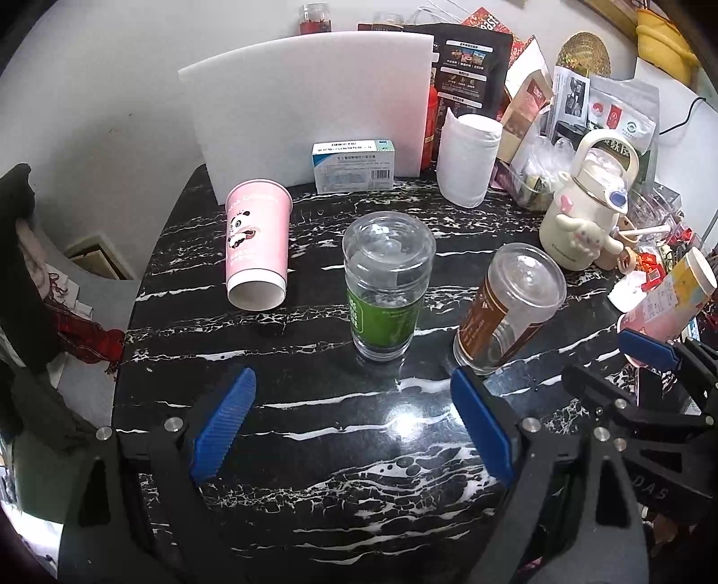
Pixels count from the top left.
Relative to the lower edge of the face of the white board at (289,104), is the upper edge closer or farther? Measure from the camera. Closer
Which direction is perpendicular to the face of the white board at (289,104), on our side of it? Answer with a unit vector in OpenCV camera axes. (0.12, 0.83, -0.55)
